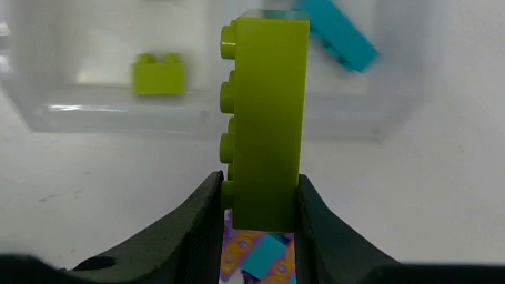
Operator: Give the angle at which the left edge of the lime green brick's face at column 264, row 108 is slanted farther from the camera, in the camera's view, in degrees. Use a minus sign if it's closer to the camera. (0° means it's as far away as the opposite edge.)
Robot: 4
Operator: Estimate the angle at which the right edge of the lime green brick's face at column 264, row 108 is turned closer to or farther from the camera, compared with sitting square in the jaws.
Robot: 1 deg closer to the camera
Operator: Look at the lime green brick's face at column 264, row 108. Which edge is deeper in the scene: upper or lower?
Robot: The lower edge
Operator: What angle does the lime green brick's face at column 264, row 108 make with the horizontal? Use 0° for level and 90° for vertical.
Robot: 14 deg
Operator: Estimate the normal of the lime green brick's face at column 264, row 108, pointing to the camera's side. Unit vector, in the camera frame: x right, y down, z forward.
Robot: [-0.09, 0.34, -0.94]
